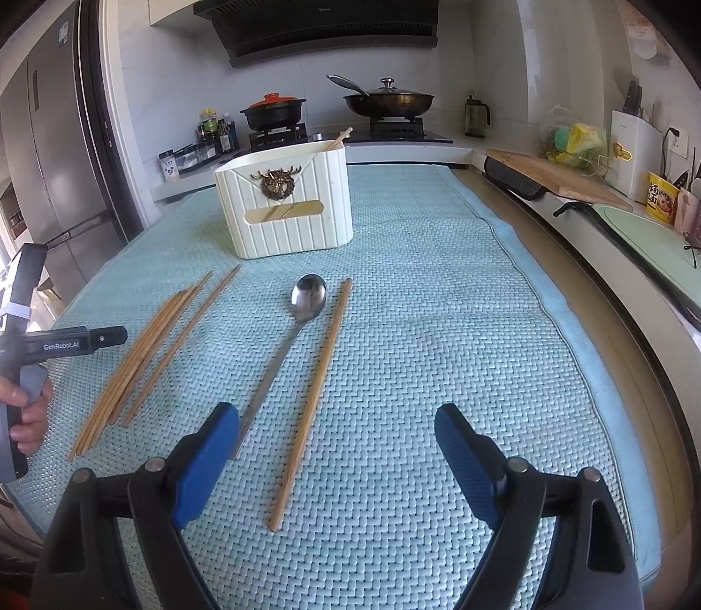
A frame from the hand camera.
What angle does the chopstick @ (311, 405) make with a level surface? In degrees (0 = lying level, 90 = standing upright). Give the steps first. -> Ends: lower (273, 531); upper (349, 277)
Axis, upper to lower (right, down, forward): (-0.17, 0.63, -0.76)
Up: (-0.07, -0.77, -0.63)
Result: 0 deg
